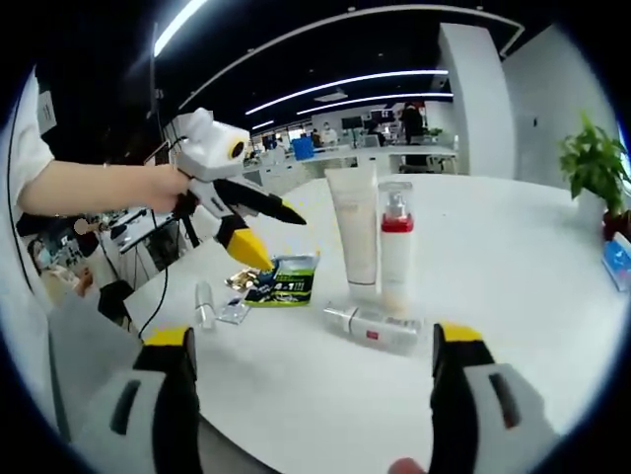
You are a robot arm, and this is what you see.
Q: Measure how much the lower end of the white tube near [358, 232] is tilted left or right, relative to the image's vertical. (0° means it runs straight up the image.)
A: 5 degrees right
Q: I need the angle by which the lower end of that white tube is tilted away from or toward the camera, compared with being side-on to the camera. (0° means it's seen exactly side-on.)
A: 26 degrees away from the camera
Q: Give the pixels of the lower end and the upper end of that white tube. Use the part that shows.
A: [363, 299] and [351, 166]
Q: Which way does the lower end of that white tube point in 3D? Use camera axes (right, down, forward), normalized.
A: (0.16, 0.91, 0.39)
